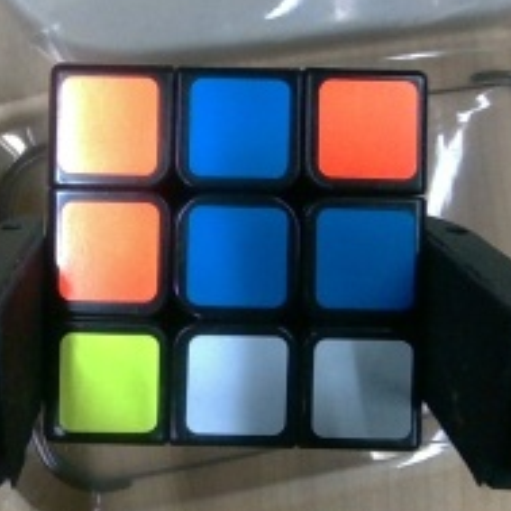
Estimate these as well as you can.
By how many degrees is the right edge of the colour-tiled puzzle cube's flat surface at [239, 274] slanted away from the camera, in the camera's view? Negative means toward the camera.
6
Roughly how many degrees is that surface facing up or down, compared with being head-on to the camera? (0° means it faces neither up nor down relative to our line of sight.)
4 degrees down
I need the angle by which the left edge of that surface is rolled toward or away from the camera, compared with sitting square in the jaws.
1 degree away from the camera
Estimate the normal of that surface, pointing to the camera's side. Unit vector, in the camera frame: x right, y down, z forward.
(0.14, 0.04, -0.99)
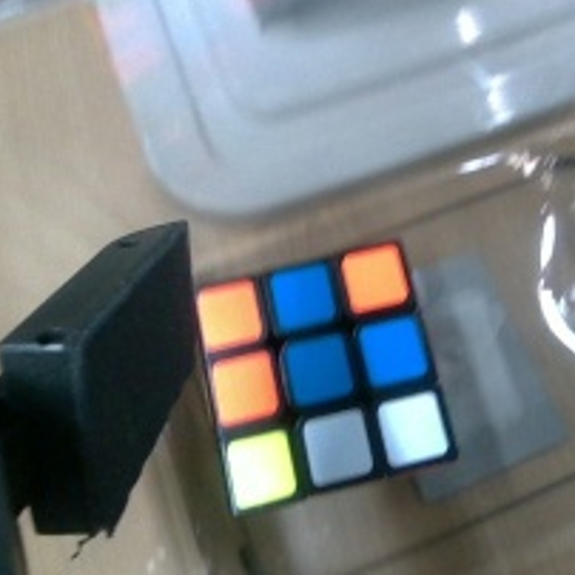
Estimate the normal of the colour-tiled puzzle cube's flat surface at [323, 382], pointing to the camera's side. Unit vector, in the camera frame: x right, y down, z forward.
(-0.11, -0.21, -0.97)
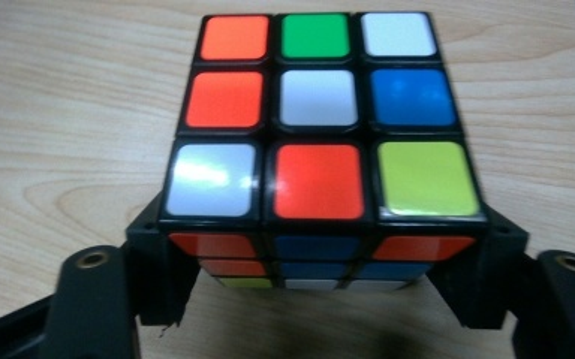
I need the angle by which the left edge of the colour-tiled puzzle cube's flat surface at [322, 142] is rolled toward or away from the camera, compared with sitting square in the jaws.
3 degrees away from the camera
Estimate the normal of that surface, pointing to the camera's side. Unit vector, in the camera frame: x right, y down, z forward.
(-0.01, -0.39, -0.92)
